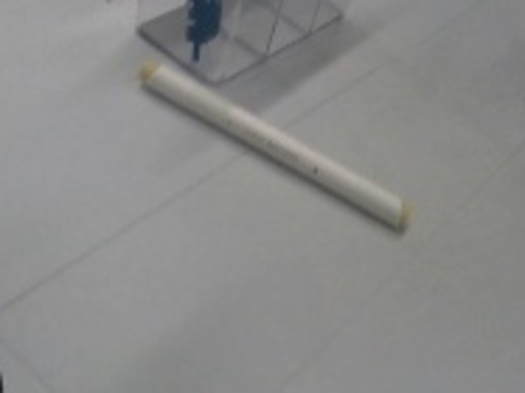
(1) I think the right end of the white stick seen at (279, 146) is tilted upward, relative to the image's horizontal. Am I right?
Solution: No.
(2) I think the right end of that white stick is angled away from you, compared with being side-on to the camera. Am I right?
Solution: No.
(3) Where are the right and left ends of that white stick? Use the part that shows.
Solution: (410, 220) and (141, 68)
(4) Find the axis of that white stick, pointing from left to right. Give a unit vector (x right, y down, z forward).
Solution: x=0.86, y=0.48, z=-0.18
